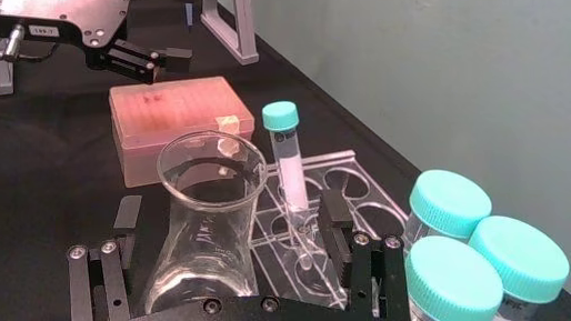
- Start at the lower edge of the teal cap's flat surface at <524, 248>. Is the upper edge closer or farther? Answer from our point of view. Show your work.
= Normal (right, down, forward): [0.16, -0.75, -0.64]
Result: farther
